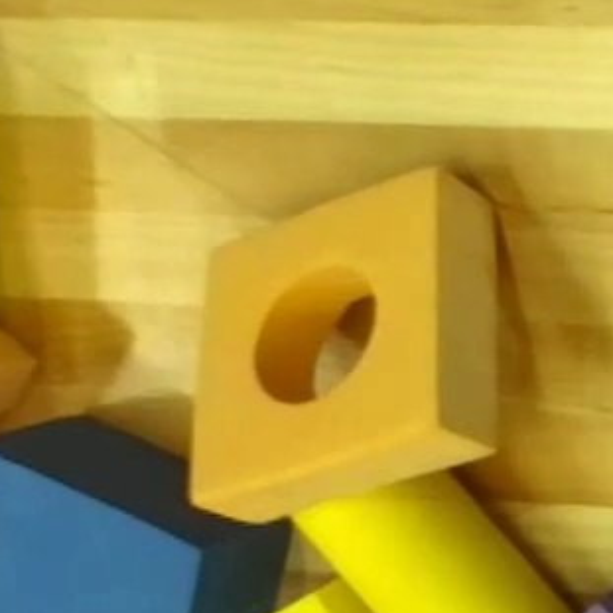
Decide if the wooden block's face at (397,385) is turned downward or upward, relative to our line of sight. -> upward
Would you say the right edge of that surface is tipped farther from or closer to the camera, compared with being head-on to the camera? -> closer to the camera
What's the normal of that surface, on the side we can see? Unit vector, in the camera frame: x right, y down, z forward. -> x=-0.71, y=-0.37, z=-0.60
